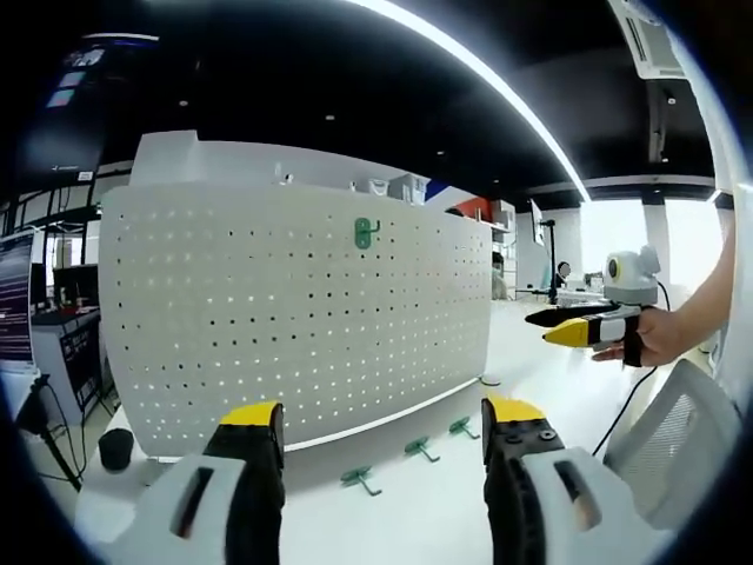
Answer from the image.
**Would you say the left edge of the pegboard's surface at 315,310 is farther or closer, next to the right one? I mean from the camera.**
closer

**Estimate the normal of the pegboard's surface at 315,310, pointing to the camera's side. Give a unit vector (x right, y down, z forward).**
[0.55, 0.05, -0.84]

